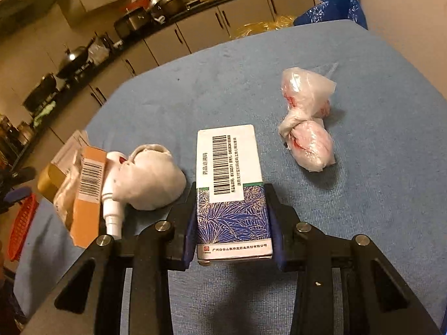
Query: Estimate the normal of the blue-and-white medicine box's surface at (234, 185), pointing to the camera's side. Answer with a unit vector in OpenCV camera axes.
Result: x=-0.07, y=-0.49, z=-0.87
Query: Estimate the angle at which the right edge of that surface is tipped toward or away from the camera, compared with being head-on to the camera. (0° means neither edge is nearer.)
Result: 1 degree toward.
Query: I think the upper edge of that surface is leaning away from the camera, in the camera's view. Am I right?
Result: Yes.
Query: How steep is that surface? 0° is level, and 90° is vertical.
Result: 19 degrees.
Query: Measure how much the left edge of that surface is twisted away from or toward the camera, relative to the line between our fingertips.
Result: 2 degrees away.
